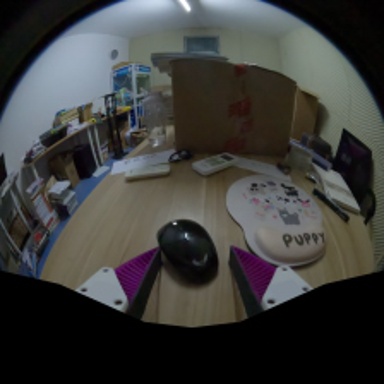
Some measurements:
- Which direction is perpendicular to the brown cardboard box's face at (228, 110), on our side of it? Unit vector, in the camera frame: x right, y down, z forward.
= (0.01, 0.61, -0.80)
